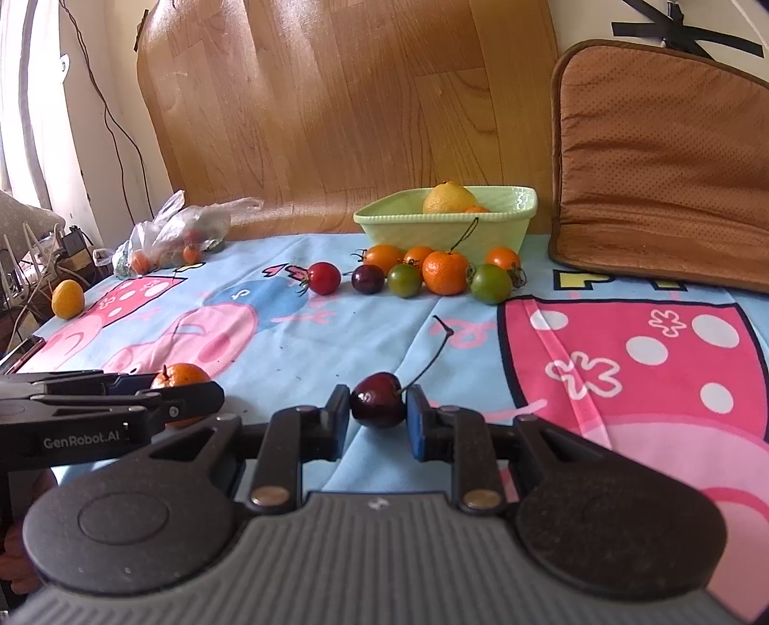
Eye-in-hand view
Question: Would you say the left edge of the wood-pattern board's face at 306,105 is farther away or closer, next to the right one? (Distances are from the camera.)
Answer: Farther away.

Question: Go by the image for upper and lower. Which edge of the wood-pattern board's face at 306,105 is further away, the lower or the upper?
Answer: Lower.

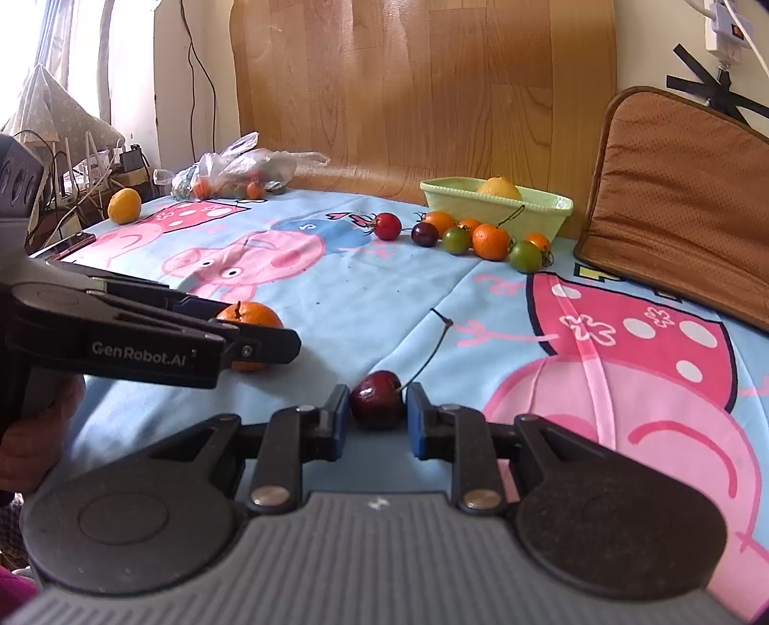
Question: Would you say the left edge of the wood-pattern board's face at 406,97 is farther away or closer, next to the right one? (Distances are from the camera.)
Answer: Farther away.

